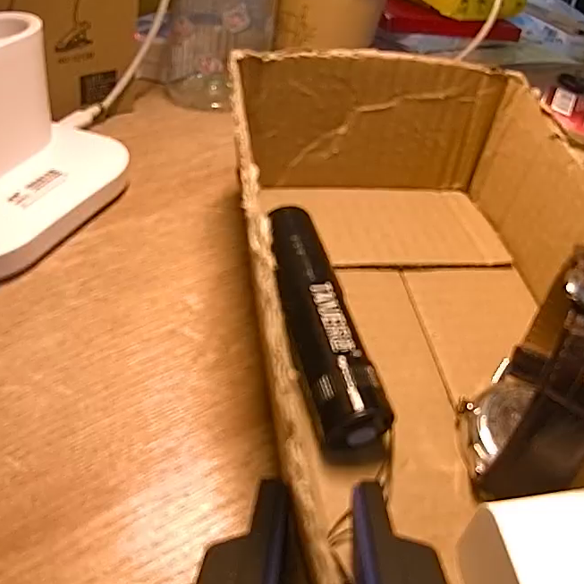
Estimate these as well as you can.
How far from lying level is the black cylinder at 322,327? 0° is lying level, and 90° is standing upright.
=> 5 degrees
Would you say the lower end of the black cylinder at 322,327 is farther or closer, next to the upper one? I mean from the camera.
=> Closer
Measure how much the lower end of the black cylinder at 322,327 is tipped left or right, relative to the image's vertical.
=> Right by 18 degrees
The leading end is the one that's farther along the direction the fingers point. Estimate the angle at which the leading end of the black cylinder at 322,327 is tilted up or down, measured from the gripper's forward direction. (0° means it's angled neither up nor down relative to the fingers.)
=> Up by 41 degrees
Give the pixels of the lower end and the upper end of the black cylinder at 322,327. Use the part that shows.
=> 361,447 and 282,207
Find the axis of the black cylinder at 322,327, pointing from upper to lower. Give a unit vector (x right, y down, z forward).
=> x=0.22, y=0.73, z=-0.64
